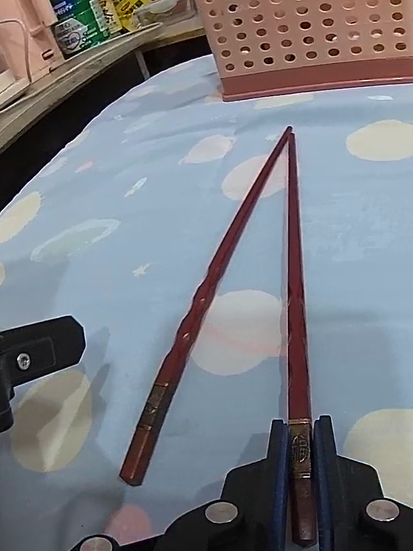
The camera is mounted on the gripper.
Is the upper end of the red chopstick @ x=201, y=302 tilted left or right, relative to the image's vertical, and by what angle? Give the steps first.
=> Ends: upper x=290, y=127; lower x=128, y=483
Result: Right by 24 degrees.
